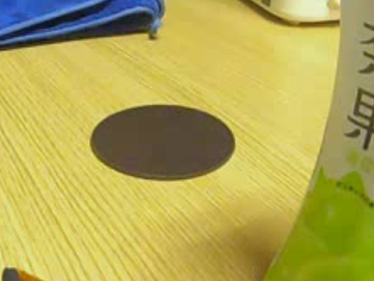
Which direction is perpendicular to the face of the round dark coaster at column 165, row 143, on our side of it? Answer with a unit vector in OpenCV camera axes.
x=0.08, y=-0.83, z=-0.54

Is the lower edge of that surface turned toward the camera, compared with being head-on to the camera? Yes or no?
yes

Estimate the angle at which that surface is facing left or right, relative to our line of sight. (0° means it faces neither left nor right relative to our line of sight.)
6 degrees right

